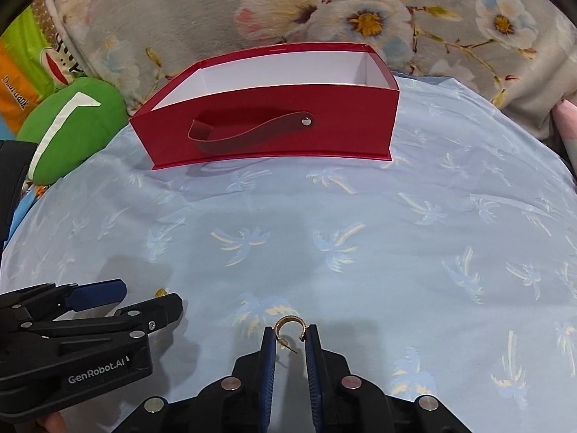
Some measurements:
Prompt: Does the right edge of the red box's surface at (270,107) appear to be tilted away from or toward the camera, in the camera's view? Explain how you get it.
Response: Normal (right, down, forward): (-0.13, 0.77, -0.63)
Result: Toward the camera

